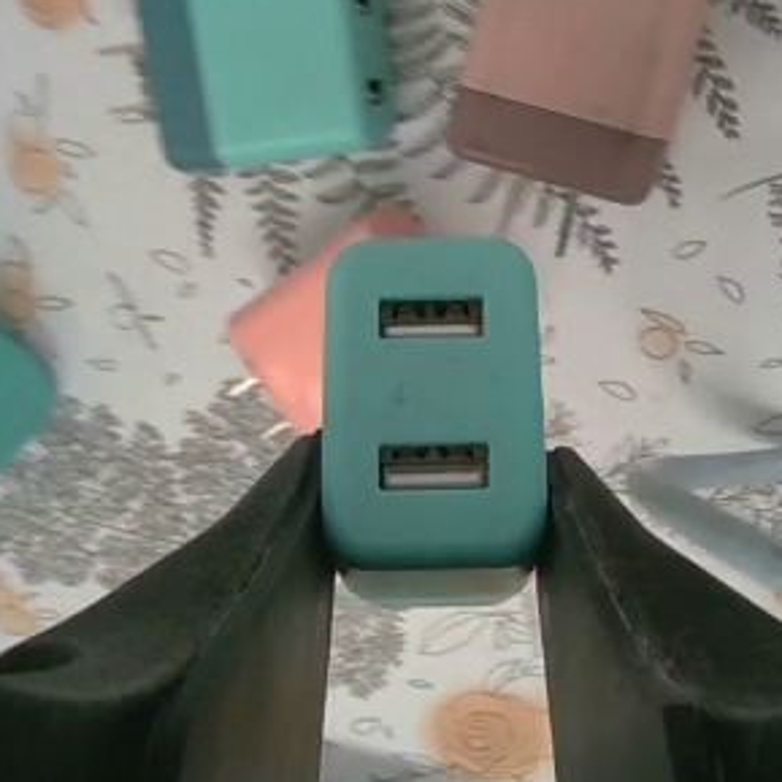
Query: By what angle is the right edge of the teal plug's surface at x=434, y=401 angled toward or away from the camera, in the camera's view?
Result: toward by 2°
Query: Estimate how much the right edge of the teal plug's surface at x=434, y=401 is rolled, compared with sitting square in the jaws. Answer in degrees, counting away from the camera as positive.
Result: -1
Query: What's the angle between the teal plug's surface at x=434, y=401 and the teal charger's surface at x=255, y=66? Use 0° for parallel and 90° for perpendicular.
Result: 35°
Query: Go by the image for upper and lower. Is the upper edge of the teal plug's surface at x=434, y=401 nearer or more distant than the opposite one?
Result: more distant
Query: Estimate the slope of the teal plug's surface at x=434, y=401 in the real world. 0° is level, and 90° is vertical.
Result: 36°
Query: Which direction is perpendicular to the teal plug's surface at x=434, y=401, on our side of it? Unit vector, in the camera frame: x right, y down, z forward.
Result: (-0.08, -0.24, -0.97)
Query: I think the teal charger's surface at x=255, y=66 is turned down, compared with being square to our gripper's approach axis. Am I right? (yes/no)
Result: no
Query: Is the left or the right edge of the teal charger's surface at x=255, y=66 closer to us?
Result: right
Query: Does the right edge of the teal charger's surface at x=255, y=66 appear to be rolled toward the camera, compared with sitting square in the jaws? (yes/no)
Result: yes
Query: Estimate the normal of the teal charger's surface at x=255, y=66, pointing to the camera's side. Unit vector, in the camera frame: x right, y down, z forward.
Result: (-0.26, 0.33, -0.91)
